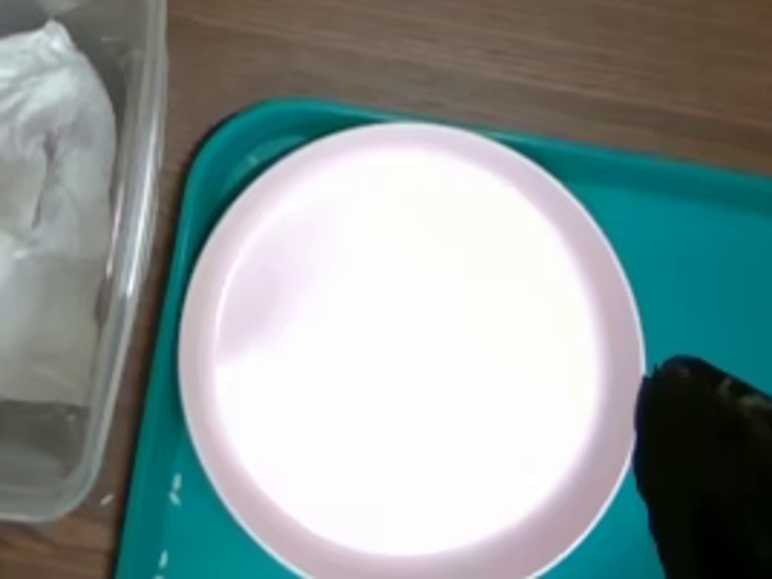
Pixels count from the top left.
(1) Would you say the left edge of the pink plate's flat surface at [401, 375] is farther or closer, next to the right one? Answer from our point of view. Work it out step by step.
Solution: Normal (right, down, forward): x=0.21, y=0.07, z=-0.97
Result: Closer
